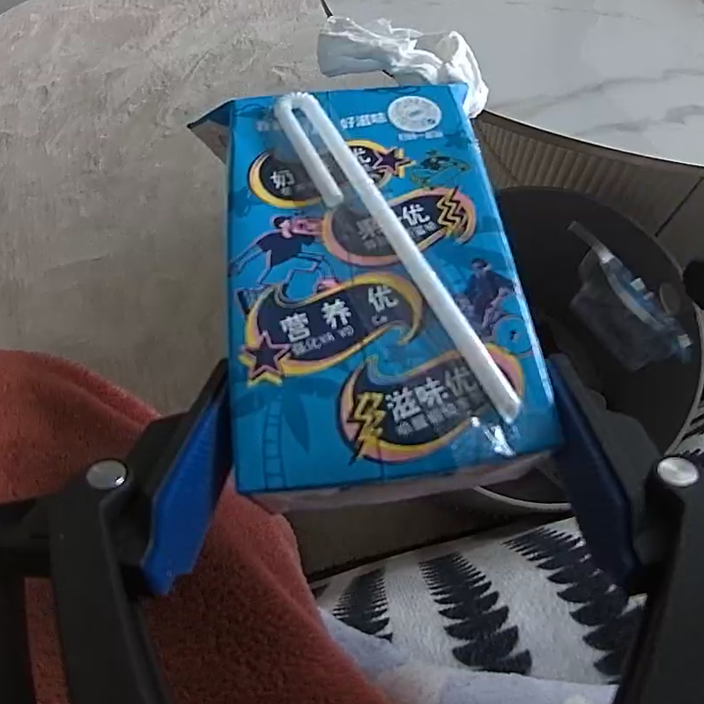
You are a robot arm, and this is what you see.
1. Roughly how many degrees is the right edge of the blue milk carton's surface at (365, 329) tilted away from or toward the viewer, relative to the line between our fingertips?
Away by 2 degrees.
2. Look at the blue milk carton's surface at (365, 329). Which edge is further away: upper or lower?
Upper.
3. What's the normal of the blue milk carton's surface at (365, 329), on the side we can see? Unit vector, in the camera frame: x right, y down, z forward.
[-0.01, -0.39, -0.92]
